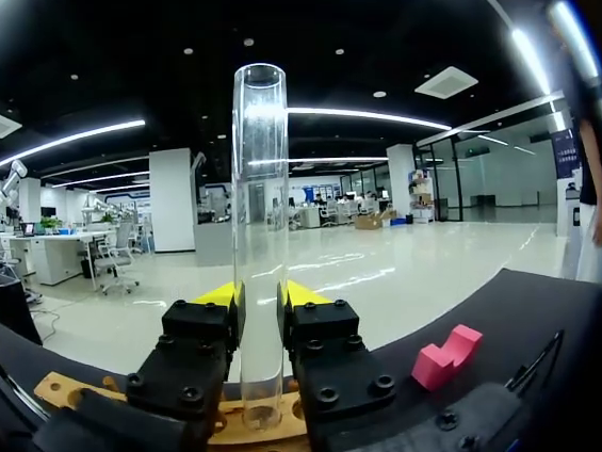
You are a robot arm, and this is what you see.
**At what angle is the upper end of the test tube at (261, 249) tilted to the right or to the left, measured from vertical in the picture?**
0 deg

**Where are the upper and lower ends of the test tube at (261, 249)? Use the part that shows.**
(261, 64) and (263, 430)

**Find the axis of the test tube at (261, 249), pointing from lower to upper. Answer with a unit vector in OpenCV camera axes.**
[0.00, -1.00, -0.04]

